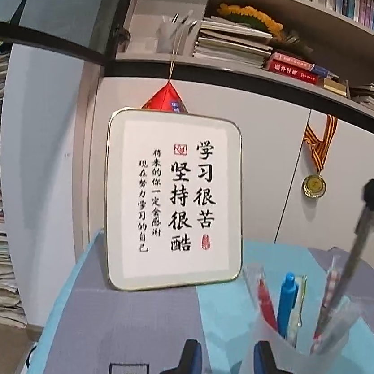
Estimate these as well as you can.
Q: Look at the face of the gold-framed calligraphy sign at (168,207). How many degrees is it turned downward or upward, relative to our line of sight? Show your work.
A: Normal (right, down, forward): (0.33, -0.16, -0.93)
Result: 5° upward
